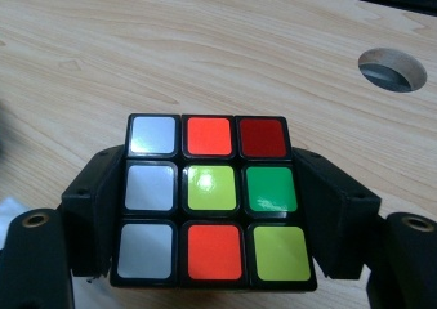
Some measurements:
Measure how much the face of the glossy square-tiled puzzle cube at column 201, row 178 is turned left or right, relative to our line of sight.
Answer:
right by 4 degrees
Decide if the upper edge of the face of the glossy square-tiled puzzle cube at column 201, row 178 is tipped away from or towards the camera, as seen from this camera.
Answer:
away
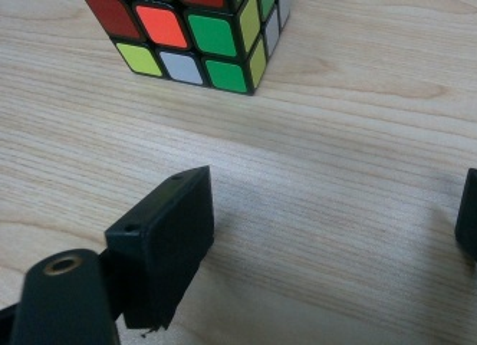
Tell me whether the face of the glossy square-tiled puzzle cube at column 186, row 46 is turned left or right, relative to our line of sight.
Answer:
left
